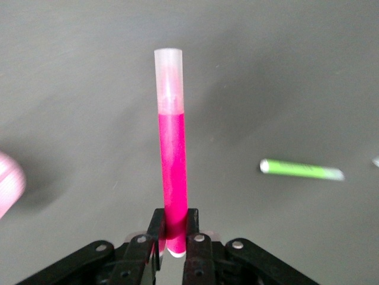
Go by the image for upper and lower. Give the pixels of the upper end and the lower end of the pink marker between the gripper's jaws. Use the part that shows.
column 166, row 48 and column 179, row 256

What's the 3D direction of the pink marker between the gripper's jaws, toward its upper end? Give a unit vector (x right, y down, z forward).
[-0.04, -0.97, -0.22]

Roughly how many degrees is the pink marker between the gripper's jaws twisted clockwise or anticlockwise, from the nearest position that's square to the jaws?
1° anticlockwise

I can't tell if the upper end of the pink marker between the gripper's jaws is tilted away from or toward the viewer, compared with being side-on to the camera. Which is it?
toward

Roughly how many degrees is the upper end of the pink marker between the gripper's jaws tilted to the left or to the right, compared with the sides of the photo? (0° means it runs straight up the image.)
3° left

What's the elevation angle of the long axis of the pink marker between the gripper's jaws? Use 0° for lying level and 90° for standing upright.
10°

